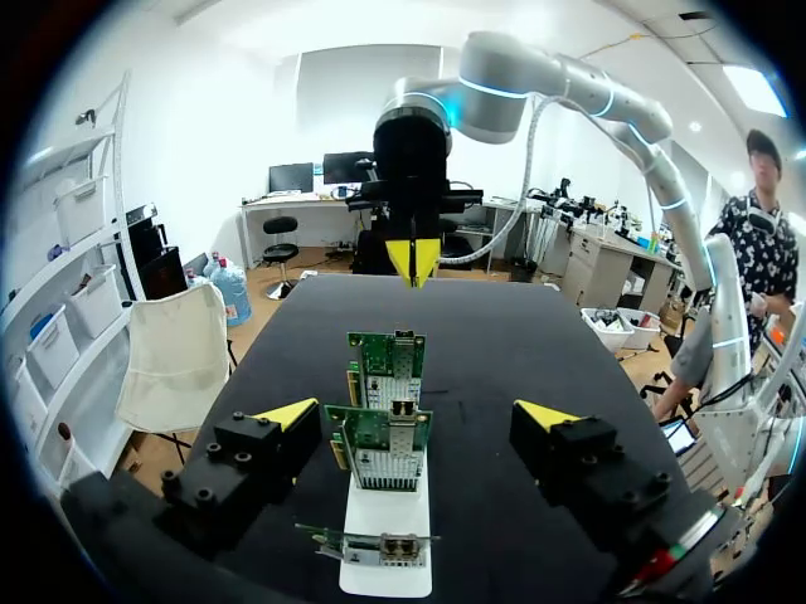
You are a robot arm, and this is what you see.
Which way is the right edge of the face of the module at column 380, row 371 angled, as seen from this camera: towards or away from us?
Towards us
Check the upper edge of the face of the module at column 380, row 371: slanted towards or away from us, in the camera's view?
Towards us
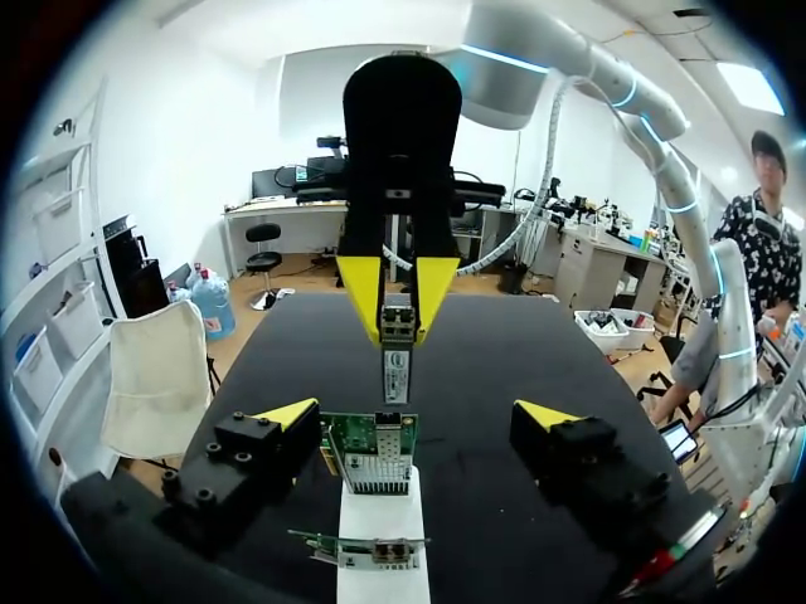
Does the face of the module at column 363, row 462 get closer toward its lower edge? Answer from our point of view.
No
